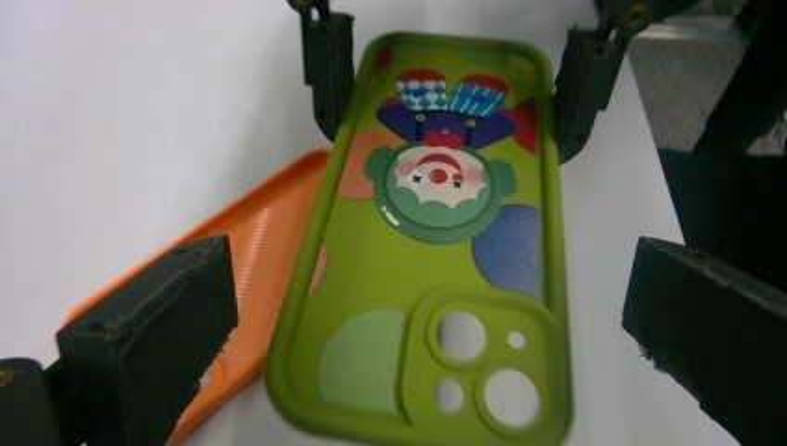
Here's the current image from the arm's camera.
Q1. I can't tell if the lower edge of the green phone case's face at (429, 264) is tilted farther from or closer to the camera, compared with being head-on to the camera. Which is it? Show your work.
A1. Normal (right, down, forward): (-0.02, -0.53, -0.85)
Result: Closer.

